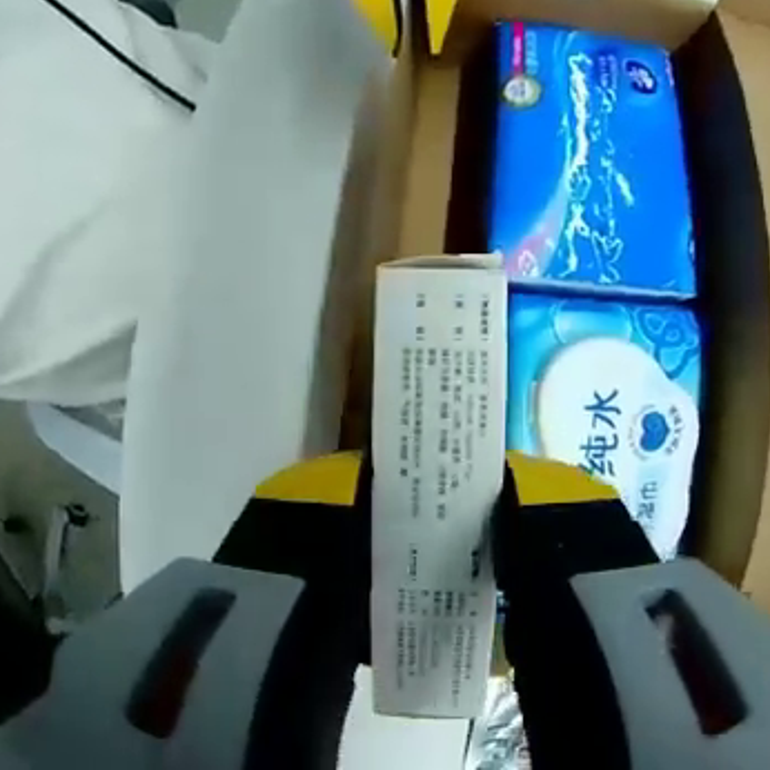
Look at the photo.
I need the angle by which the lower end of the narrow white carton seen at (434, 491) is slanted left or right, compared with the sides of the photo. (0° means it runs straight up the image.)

1° left

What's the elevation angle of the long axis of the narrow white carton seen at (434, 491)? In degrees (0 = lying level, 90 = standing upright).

3°

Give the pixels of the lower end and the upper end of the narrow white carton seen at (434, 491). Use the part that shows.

(426, 717) and (438, 256)

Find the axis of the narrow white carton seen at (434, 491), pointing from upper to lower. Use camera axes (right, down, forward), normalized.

x=-0.02, y=1.00, z=0.07

